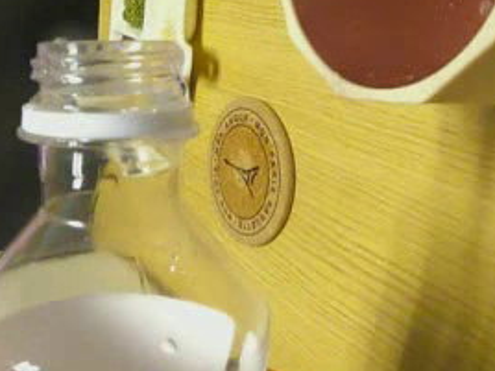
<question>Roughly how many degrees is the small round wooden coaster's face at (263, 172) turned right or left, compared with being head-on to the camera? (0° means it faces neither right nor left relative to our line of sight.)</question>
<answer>54 degrees left</answer>
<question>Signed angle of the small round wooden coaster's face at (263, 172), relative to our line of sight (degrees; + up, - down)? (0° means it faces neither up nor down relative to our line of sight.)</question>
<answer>-7</answer>
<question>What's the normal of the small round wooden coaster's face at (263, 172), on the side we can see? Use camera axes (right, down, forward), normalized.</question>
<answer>(-0.82, 0.08, -0.57)</answer>
